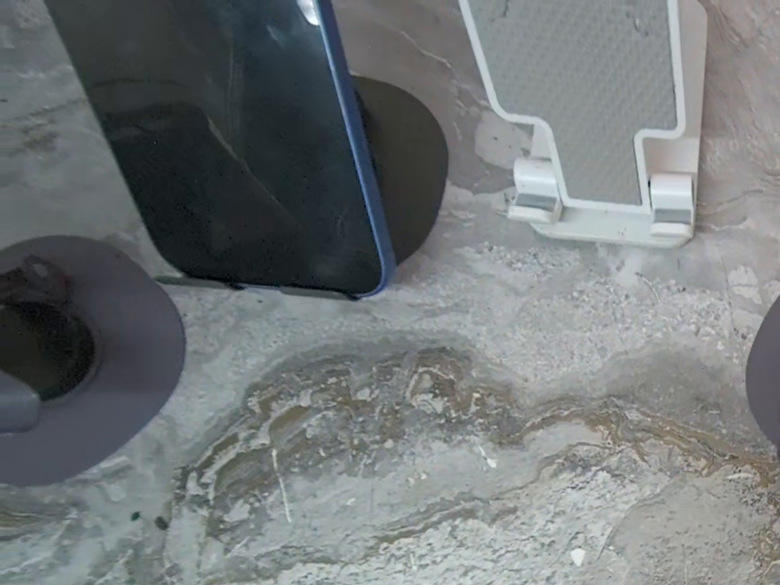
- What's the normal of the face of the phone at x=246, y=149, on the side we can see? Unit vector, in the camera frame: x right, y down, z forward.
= x=-0.45, y=0.31, z=-0.84
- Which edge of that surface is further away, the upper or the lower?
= Lower
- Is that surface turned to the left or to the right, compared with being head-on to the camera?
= Left
